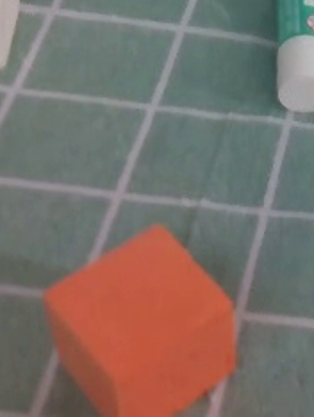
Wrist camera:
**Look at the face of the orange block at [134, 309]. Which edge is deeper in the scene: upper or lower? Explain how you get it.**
Normal (right, down, forward): x=-0.05, y=-0.59, z=-0.81
Result: the upper edge

